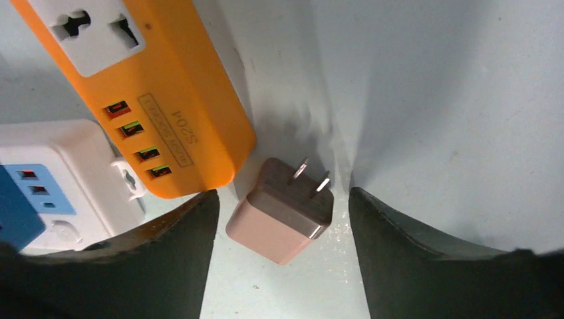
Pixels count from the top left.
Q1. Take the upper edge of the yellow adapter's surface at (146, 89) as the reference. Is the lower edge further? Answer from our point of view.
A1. yes

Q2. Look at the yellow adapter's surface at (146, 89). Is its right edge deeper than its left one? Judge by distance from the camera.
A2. no

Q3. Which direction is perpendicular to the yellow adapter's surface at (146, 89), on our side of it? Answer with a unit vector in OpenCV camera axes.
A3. x=-0.19, y=0.51, z=-0.84

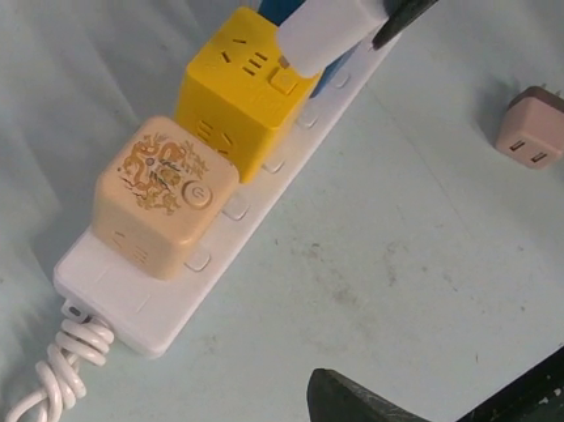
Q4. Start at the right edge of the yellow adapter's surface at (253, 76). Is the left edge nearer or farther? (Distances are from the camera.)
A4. nearer

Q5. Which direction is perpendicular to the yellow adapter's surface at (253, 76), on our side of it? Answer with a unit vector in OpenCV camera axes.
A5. x=0.32, y=-0.42, z=-0.85

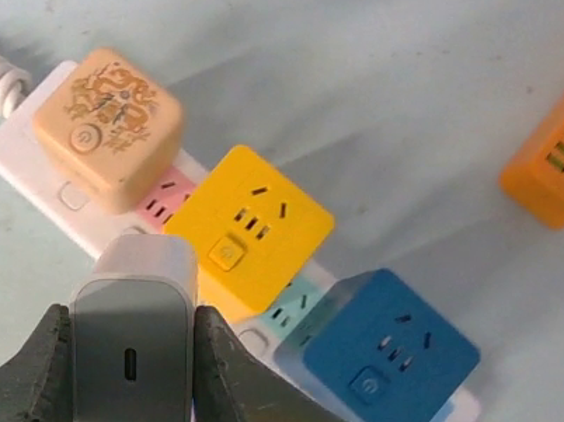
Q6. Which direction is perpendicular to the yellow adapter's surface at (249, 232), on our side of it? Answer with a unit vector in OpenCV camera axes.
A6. x=0.25, y=-0.26, z=-0.93

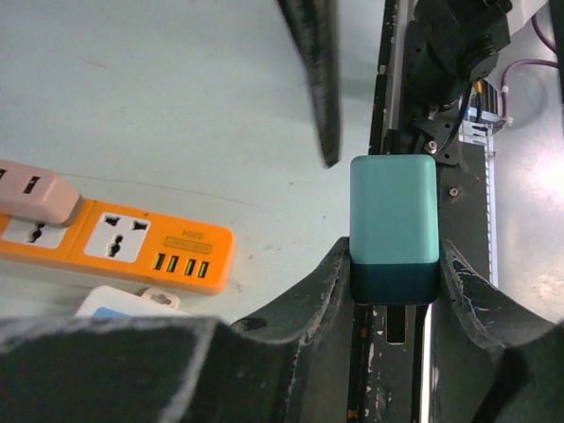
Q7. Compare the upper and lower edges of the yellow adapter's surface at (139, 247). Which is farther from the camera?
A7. upper

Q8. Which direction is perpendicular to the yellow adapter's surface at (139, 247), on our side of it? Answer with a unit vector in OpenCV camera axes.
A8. x=0.07, y=-0.35, z=-0.93

